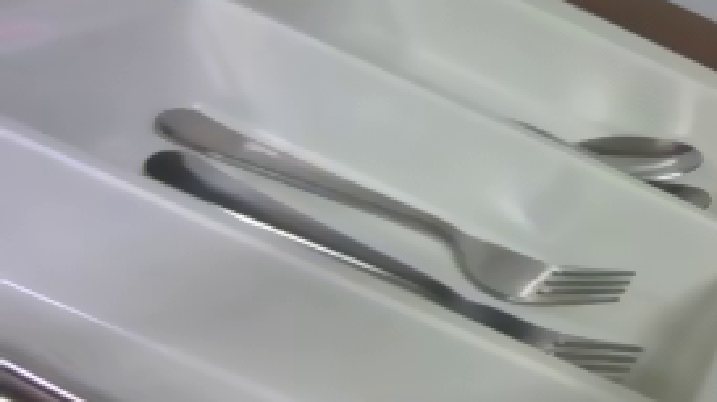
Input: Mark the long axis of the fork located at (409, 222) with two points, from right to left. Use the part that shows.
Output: (616, 314) and (161, 111)
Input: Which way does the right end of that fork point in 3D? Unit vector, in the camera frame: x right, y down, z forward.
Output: x=0.81, y=0.42, z=-0.40
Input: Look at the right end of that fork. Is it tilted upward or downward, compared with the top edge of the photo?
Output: downward
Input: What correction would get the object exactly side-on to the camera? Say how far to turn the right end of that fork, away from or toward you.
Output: turn it away from me by 22 deg
